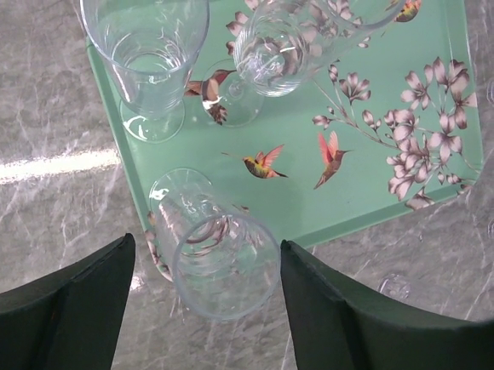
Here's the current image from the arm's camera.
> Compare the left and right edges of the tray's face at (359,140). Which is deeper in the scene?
right
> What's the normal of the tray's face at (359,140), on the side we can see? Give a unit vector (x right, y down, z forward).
[0.28, 0.06, -0.96]
